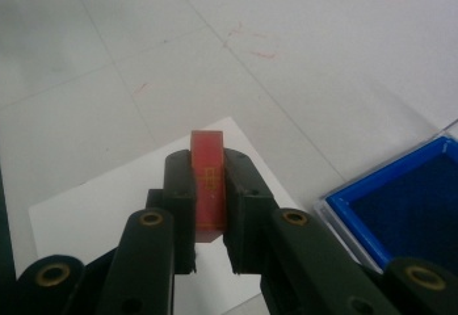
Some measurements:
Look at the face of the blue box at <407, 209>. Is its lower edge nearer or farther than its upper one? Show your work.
Normal (right, down, forward): [0.06, -0.49, -0.87]
Result: Nearer.

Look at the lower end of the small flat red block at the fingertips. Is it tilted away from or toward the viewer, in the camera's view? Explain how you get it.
Ends: lower <213, 241>; upper <206, 129>
Axis, upper to lower (right, down, forward): [0.09, 0.89, -0.44]
Result: Toward.

